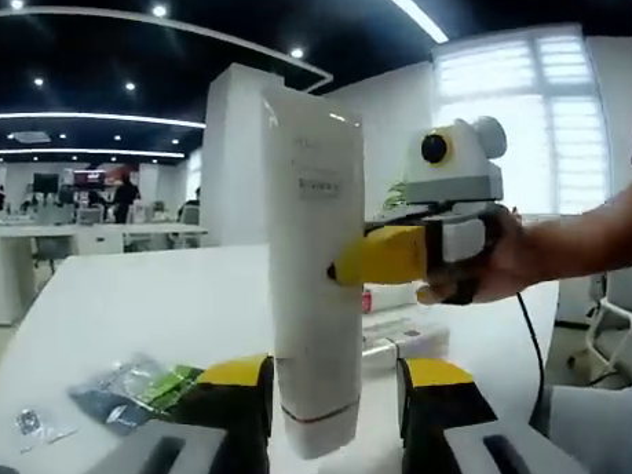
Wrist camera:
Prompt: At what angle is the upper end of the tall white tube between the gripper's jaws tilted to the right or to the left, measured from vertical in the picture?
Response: 4° left

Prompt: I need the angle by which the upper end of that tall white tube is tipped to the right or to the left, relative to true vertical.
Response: 4° left

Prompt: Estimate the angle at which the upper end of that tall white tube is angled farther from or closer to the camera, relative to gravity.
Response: 0°

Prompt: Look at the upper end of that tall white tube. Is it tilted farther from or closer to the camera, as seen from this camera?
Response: closer

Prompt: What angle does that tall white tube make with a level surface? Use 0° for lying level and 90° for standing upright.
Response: 86°

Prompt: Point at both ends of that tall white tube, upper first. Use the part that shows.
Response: [304, 86] and [328, 457]

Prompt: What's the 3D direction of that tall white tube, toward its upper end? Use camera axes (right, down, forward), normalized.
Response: (-0.06, -0.99, -0.09)

